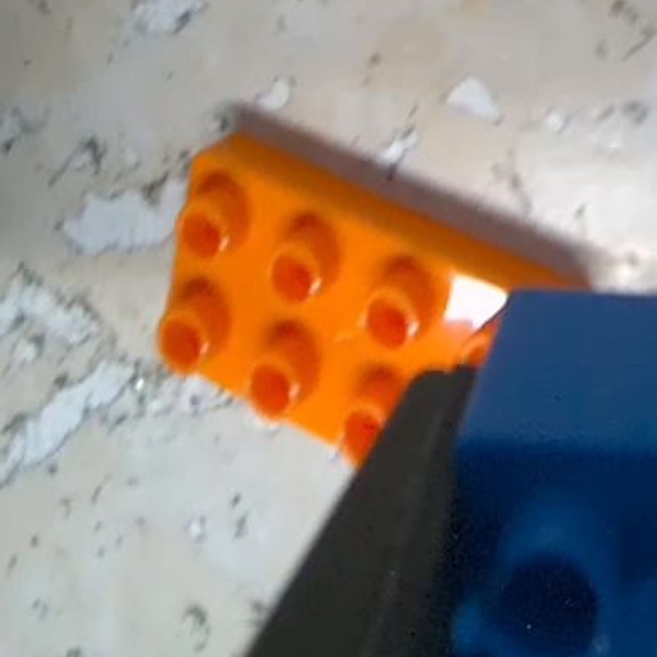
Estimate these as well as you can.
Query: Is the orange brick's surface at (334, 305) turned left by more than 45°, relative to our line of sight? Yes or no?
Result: no
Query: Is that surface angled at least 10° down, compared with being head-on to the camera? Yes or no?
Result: yes
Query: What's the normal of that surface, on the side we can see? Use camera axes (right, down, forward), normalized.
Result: x=-0.53, y=0.34, z=-0.78
